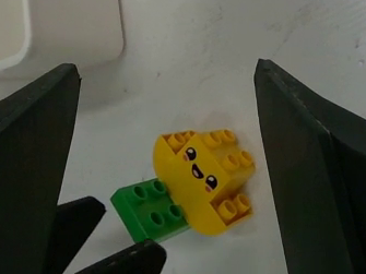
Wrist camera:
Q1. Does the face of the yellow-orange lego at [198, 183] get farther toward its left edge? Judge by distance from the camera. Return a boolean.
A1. True

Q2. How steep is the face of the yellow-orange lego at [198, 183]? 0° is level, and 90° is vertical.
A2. 5°

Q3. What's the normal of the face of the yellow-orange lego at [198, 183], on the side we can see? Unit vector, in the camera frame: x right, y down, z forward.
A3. (-0.54, 0.03, -0.84)

